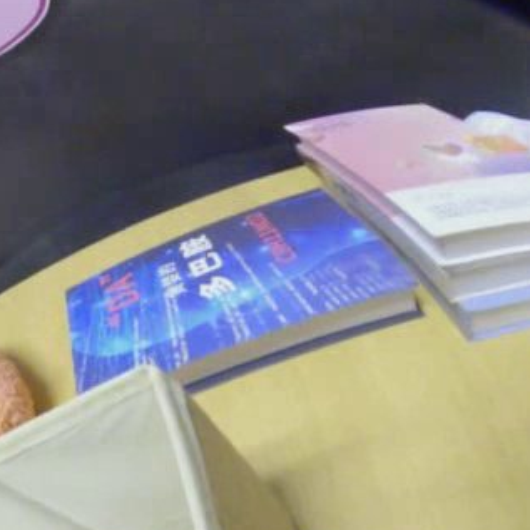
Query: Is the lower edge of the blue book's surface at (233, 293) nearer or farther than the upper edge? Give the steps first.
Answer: Normal (right, down, forward): x=-0.32, y=-0.71, z=-0.63
Result: nearer
